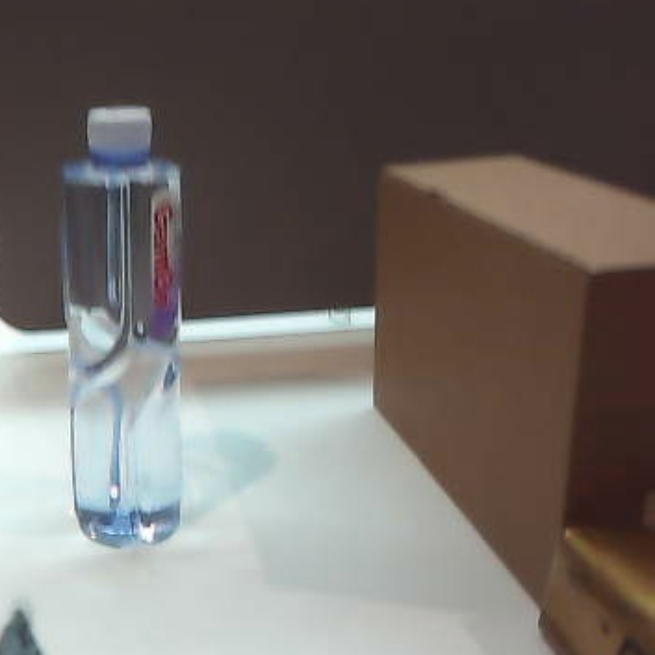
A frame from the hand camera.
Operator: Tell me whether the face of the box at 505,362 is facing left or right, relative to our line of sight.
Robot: left
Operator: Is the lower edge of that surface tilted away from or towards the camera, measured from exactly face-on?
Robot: away
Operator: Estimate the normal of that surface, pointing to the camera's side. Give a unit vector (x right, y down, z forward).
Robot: x=-0.96, y=0.09, z=-0.28
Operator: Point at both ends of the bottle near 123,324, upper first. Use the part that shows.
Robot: 117,107 and 129,544
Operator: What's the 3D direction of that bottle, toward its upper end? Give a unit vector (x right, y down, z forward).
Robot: x=0.06, y=-0.93, z=-0.37
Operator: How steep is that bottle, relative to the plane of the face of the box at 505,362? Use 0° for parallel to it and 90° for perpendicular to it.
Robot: 2°
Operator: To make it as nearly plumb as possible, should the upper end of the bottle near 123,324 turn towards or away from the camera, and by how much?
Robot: turn it away from the camera by 1°
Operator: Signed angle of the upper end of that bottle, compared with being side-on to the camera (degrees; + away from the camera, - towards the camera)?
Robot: -23
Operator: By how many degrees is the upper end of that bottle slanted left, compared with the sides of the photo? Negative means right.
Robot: 2
